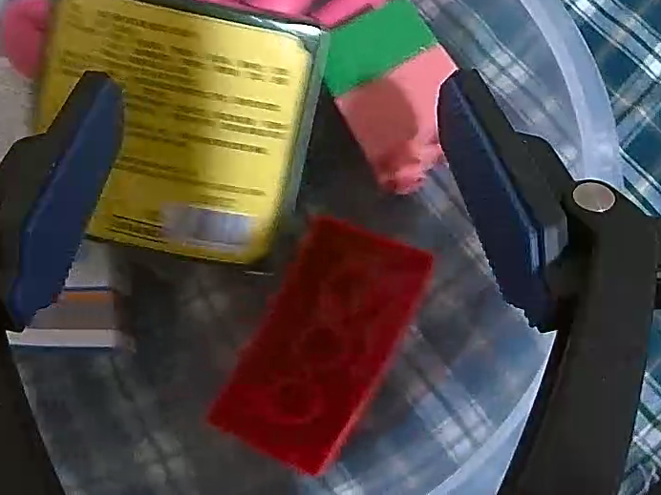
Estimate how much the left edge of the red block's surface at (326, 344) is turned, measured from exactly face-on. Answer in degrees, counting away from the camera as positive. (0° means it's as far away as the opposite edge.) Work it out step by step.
Normal (right, down, forward): (-0.18, -0.16, -0.97)
Result: 11
